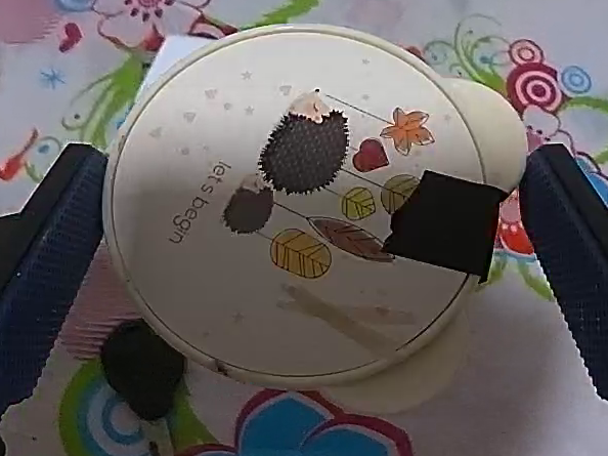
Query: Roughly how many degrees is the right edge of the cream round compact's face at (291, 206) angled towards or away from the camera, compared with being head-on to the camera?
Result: 3 degrees towards
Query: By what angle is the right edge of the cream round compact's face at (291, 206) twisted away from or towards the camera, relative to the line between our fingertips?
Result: 1 degree towards
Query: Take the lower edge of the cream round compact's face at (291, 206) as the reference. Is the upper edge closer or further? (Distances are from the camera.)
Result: further
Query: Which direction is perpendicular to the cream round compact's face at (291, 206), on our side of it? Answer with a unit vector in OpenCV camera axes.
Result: x=-0.04, y=-0.28, z=-0.96
